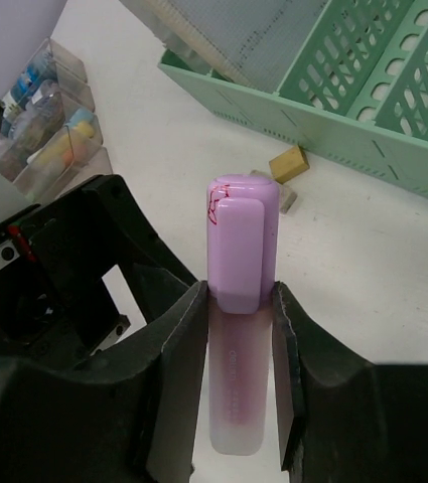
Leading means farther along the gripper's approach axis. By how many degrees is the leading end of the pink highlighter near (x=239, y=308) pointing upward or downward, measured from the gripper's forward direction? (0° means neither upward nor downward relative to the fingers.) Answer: 63 degrees up
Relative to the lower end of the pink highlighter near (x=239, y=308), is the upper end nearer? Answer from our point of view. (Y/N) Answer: Y
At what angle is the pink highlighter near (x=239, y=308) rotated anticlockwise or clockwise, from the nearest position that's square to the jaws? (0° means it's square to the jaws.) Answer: 2 degrees clockwise
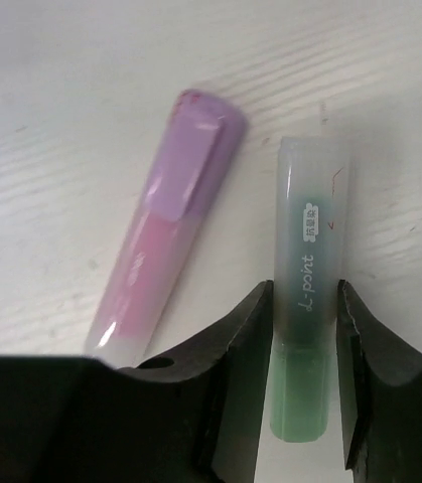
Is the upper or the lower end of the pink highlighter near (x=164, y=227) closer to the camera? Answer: upper
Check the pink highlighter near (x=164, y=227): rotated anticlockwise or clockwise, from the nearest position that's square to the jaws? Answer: clockwise
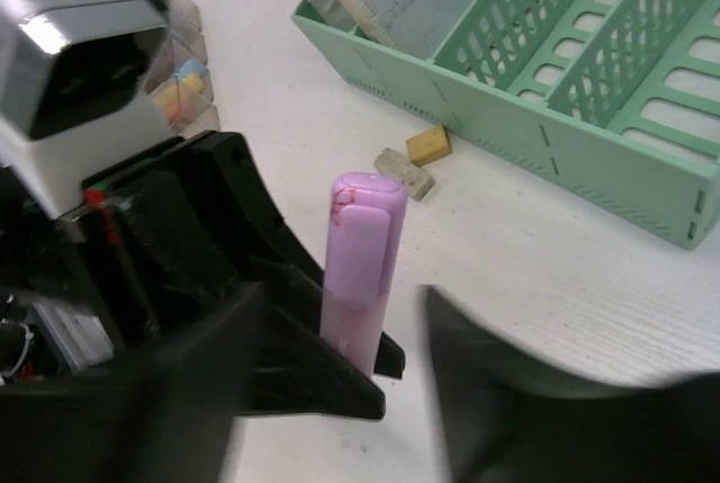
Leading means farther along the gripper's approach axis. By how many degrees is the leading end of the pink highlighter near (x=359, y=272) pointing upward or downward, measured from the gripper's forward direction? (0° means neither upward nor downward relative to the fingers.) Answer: 73 degrees up
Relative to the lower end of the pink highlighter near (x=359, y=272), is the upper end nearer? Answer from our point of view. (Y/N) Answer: Y
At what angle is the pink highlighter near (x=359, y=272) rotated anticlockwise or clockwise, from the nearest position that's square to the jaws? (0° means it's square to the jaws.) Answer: 6 degrees clockwise
